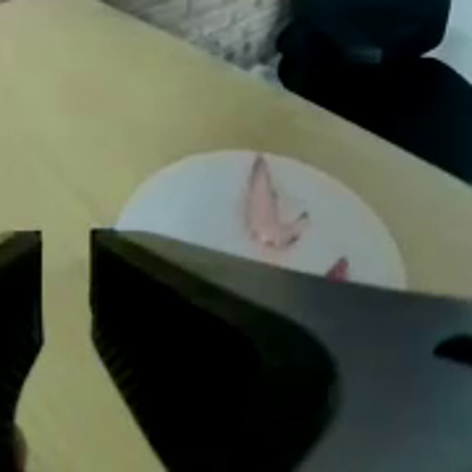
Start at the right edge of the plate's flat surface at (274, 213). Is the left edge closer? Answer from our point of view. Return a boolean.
True
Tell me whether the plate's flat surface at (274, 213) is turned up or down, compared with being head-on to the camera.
Up
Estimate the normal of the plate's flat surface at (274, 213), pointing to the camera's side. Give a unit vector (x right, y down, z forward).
[0.17, -0.47, -0.87]
